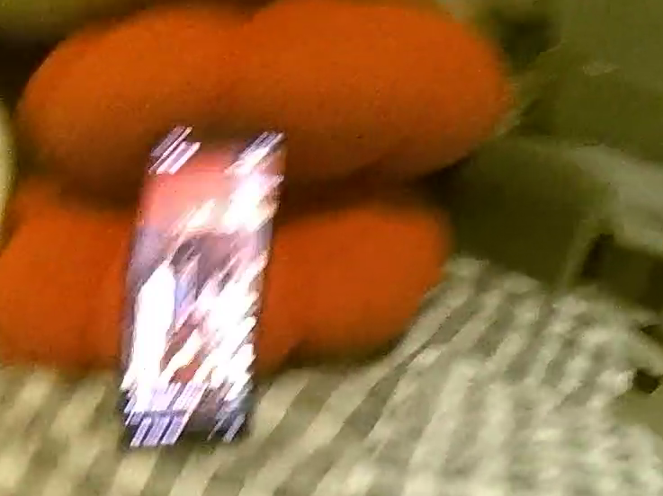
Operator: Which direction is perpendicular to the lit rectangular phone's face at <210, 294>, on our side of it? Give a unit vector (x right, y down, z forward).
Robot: [0.22, -0.03, -0.98]
